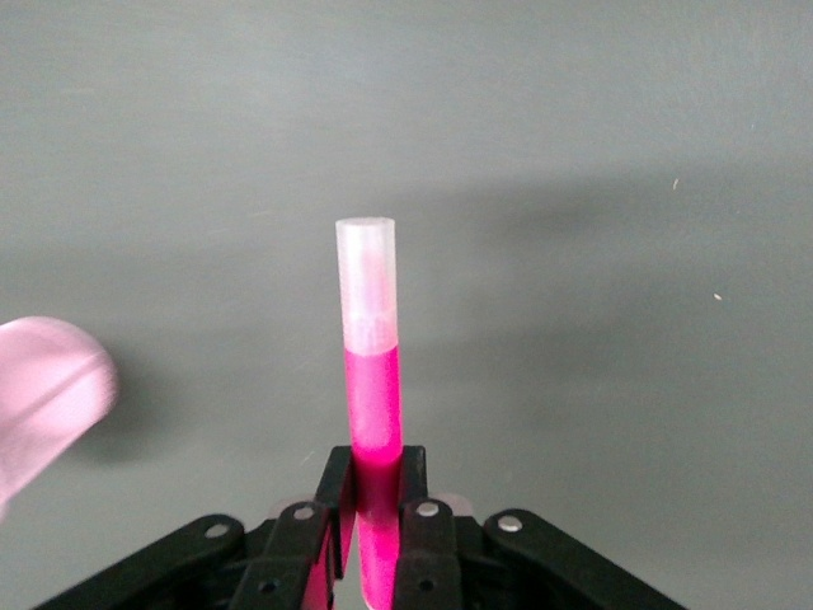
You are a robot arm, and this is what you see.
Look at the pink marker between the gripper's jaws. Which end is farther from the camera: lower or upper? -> the lower end
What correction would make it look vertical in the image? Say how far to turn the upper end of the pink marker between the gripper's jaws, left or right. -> turn it 2° right
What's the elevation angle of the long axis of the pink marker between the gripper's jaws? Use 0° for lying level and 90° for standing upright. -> 3°
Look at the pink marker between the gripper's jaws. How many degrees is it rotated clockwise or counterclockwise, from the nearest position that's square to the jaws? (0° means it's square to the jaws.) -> 0°
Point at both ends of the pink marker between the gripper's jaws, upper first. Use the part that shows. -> (367, 218) and (383, 609)
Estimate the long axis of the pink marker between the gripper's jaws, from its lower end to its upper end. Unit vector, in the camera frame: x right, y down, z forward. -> [-0.02, -0.96, -0.28]
